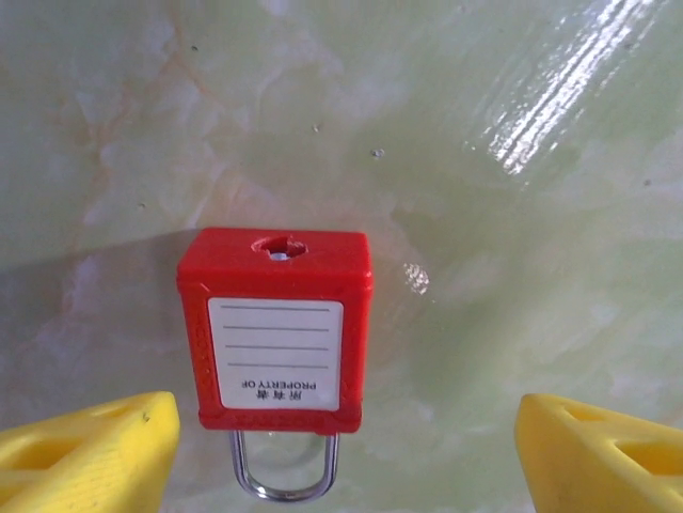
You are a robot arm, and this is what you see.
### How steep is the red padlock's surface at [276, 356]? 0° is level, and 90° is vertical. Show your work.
Normal (right, down, forward): x=-0.01, y=0.45, z=-0.89
Up: x=0.01, y=0.46, z=-0.89
Result: 1 deg

